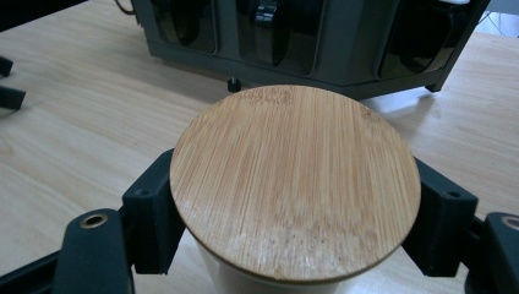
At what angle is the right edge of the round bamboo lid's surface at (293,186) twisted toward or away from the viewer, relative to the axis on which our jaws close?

1° toward

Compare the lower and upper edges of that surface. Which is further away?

upper

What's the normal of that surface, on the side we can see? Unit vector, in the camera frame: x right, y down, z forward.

x=0.00, y=-0.69, z=-0.72

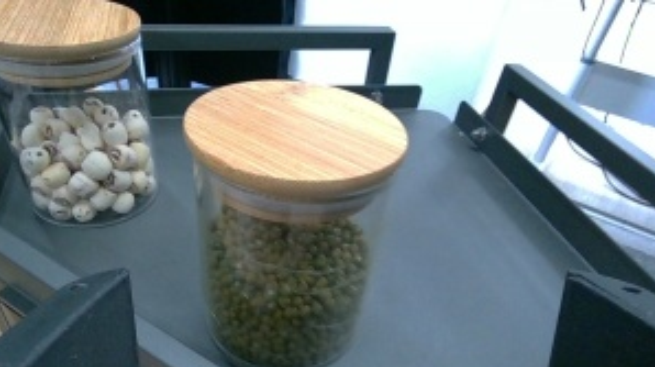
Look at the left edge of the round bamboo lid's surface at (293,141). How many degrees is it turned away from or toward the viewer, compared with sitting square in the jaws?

5° toward

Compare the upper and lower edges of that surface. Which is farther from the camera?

upper

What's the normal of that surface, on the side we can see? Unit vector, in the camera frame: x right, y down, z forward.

x=0.12, y=-0.84, z=-0.52

